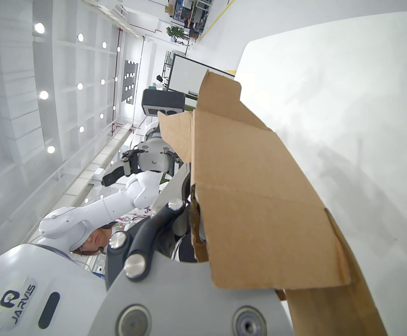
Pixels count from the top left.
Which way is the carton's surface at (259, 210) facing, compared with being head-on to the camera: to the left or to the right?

To the right.

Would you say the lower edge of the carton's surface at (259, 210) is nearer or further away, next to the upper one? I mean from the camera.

Nearer.

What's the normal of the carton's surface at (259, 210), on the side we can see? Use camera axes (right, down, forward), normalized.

(0.30, -0.61, -0.74)

